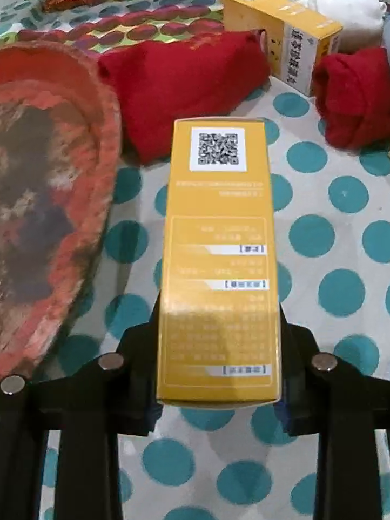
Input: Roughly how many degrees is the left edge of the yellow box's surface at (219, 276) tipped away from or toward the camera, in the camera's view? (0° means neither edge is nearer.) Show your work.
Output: Normal (right, down, forward): x=-0.09, y=-0.27, z=-0.96
Result: 1° away
